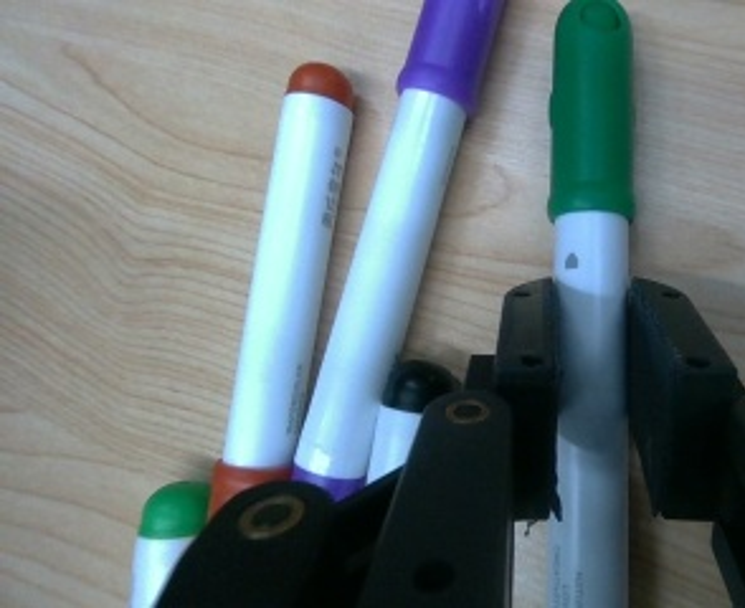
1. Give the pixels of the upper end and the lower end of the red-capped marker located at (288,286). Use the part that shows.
(322,63) and (254,515)
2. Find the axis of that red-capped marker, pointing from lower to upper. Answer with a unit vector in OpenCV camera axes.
[0.13, -0.99, 0.07]
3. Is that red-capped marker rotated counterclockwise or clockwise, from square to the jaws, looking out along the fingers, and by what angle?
6° CW
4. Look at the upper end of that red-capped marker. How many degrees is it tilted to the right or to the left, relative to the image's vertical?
8° right
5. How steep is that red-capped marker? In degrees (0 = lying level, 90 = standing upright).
1°
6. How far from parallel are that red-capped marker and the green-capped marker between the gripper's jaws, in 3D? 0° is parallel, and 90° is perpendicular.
1°
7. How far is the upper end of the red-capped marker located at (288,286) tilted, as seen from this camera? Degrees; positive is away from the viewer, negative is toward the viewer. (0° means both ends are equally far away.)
5
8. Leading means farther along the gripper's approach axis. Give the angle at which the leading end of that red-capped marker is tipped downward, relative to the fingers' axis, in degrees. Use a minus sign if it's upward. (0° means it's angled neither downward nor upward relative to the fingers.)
-66
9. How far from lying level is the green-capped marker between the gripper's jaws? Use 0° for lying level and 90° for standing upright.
0°
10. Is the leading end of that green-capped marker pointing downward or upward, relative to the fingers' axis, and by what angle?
67° up
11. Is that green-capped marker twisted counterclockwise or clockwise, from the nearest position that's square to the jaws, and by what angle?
5° CW
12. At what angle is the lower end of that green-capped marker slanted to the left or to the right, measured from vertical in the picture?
4° left
